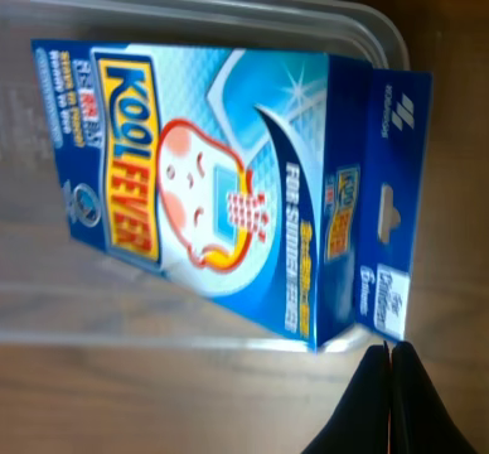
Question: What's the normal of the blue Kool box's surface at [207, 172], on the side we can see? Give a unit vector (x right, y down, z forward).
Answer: x=-0.72, y=0.25, z=-0.64

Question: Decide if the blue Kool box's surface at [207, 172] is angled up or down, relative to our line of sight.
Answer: down

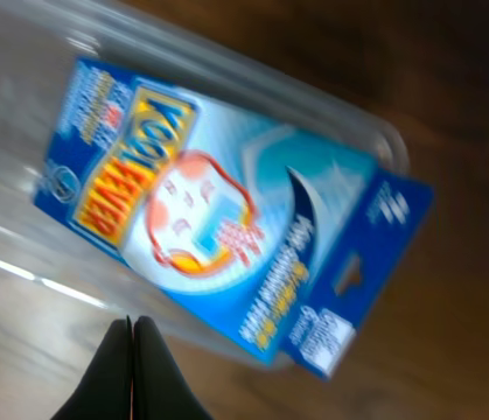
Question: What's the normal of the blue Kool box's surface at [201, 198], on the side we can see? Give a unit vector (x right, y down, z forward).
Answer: x=-0.27, y=0.01, z=-0.96

